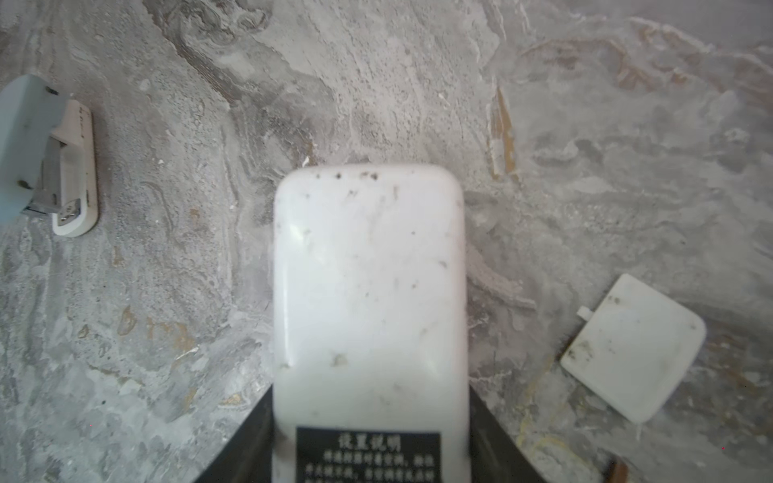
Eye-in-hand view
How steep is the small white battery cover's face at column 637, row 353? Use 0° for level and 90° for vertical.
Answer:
3 deg.
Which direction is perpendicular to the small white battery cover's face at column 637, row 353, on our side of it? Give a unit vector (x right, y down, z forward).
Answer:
x=-0.17, y=-0.24, z=-0.96
